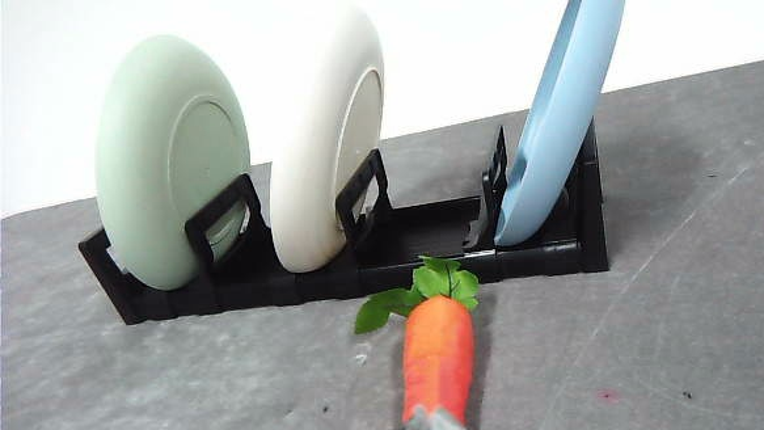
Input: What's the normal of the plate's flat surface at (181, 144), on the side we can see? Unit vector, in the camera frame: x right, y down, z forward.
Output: (0.97, 0.13, -0.23)
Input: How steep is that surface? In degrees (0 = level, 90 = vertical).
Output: 73°
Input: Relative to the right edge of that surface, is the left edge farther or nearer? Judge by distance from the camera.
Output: nearer
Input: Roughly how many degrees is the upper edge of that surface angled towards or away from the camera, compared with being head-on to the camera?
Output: towards by 7°
